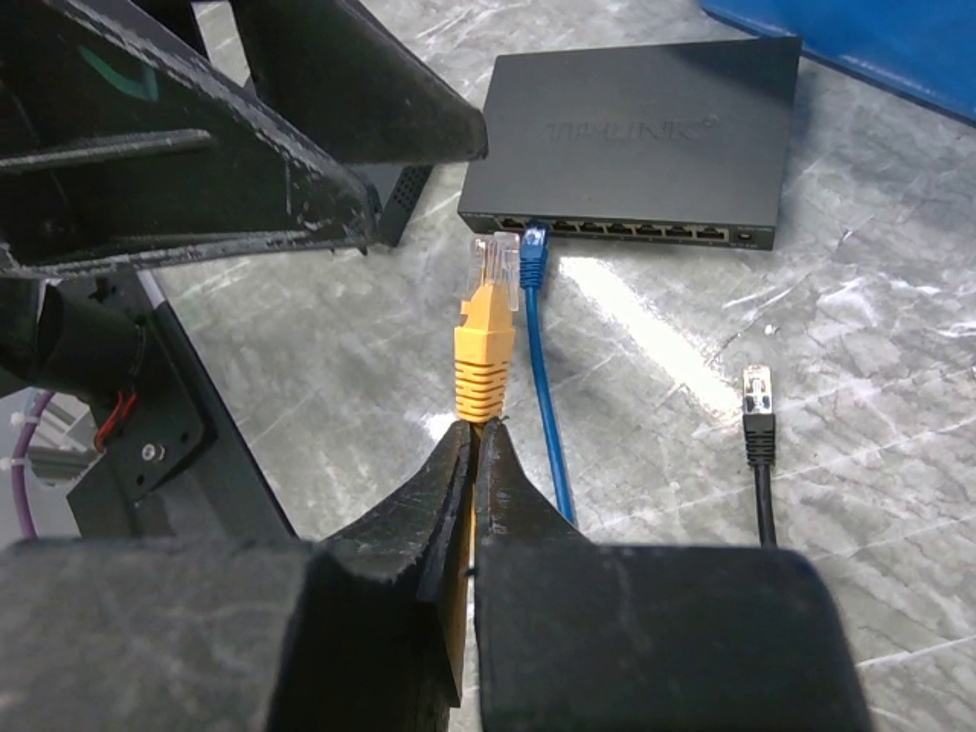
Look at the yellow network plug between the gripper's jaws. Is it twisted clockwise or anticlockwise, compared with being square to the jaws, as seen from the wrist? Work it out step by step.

Ends: upper (500, 232); lower (475, 423)
Axis, lower to upper (right, down, forward): x=0.13, y=-0.98, z=-0.14
Fingers: x=0.02, y=-0.77, z=0.64
Result: Clockwise

